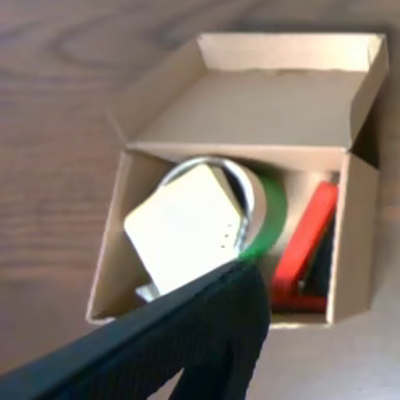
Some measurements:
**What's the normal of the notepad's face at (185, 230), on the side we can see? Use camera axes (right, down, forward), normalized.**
x=-0.47, y=-0.15, z=-0.87

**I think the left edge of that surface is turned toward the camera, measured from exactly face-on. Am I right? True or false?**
False.

